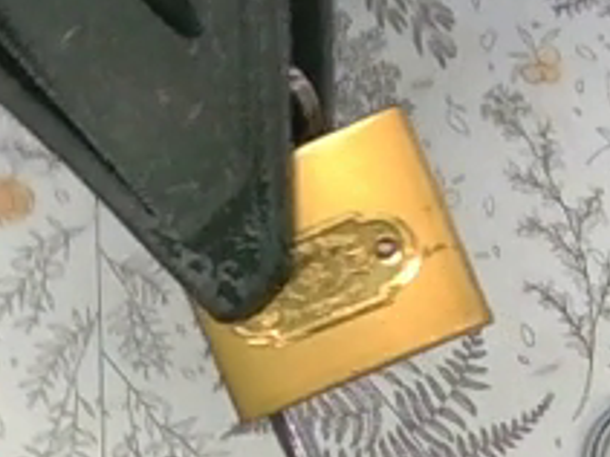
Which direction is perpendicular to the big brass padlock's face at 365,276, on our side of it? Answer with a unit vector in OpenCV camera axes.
x=-0.07, y=-0.02, z=-1.00

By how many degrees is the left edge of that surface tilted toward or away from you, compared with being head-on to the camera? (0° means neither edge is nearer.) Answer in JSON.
{"direction": "away", "degrees": 1}

